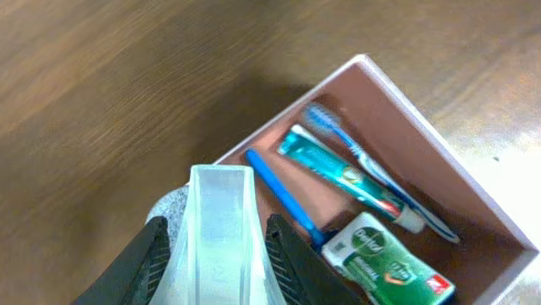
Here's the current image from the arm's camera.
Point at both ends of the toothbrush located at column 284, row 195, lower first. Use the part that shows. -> column 324, row 244 and column 247, row 150
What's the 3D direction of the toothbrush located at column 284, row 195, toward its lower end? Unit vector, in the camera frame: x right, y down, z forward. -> [0.64, 0.77, -0.10]
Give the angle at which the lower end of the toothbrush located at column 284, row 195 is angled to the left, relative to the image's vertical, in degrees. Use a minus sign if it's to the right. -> -39
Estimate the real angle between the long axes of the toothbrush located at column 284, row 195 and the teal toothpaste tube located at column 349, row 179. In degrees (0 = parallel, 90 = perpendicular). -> 16 degrees
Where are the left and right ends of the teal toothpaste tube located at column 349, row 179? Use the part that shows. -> column 285, row 136 and column 423, row 228
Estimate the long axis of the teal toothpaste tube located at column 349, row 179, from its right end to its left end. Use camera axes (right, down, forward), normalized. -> [-0.83, -0.56, 0.07]
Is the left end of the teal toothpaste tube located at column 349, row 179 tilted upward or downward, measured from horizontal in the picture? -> Upward
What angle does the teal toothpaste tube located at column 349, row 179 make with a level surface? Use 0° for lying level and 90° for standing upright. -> 4 degrees
